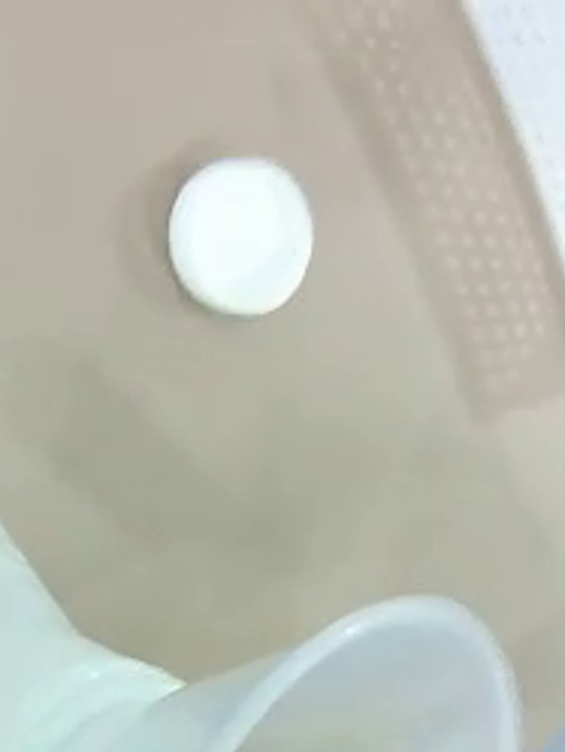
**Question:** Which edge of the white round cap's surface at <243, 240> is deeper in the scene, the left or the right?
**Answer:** Right

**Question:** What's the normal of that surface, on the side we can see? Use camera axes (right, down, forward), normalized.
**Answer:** (0.61, 0.14, -0.78)

